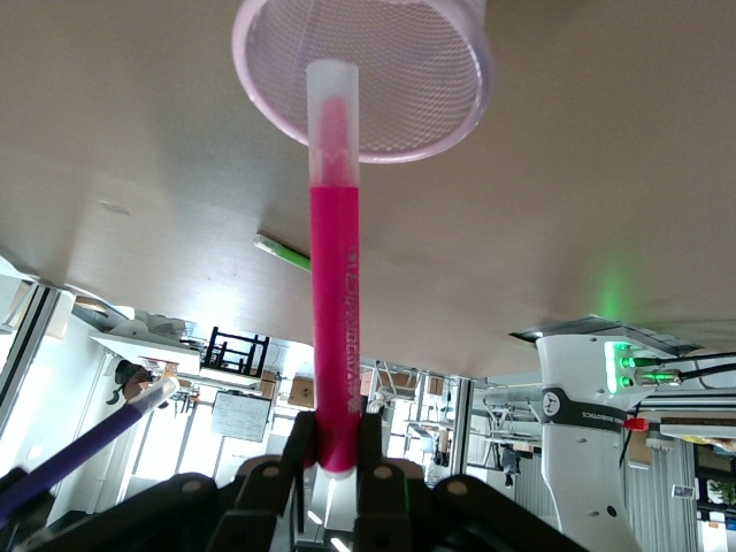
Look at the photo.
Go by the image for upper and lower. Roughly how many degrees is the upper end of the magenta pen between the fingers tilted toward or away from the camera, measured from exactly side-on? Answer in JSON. {"direction": "toward", "degrees": 9}
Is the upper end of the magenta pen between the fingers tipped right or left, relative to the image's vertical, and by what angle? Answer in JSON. {"direction": "left", "degrees": 2}
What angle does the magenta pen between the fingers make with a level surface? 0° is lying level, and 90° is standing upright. 60°
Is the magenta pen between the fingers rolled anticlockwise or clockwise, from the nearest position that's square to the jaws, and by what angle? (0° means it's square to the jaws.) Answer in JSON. {"direction": "none", "degrees": 0}
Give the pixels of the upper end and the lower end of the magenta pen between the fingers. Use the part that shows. [330, 60] and [341, 476]
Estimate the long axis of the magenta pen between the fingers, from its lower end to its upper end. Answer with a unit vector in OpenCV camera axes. (-0.02, -0.99, -0.15)
